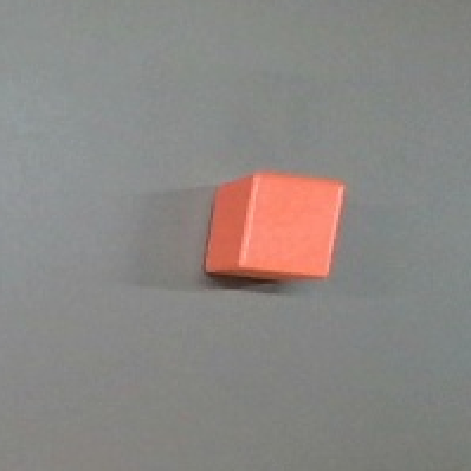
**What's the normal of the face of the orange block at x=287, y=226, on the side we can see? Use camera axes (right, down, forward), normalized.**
[0.42, -0.02, -0.91]

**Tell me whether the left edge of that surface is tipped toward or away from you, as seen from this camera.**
Toward.

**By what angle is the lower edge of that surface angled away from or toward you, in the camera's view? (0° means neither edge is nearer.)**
Toward by 2 degrees.

